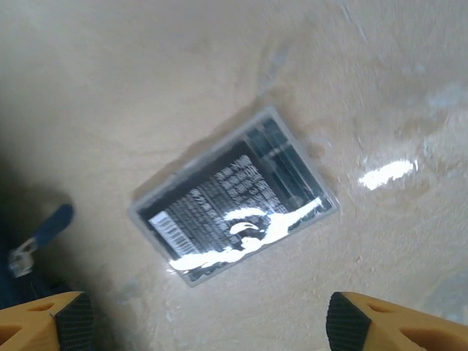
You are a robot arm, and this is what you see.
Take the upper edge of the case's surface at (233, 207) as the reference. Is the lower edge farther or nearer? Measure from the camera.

Farther

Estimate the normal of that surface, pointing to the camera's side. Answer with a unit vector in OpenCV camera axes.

x=-0.08, y=0.39, z=-0.92

